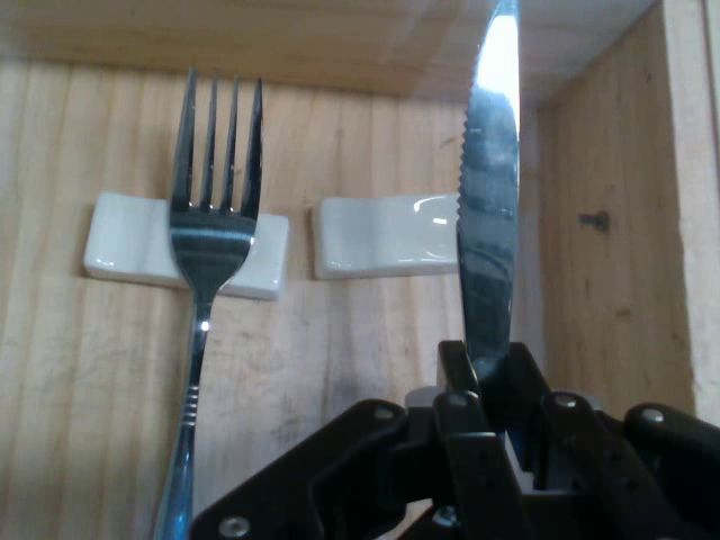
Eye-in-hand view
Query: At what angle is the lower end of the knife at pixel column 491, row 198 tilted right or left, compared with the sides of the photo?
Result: 2 degrees left
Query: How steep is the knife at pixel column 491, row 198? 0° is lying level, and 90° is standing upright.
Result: 23 degrees
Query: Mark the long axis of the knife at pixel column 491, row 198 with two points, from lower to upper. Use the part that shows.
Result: column 483, row 382 and column 500, row 0
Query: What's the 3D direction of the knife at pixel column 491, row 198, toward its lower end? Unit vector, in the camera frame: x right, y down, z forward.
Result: (-0.01, 0.98, 0.18)
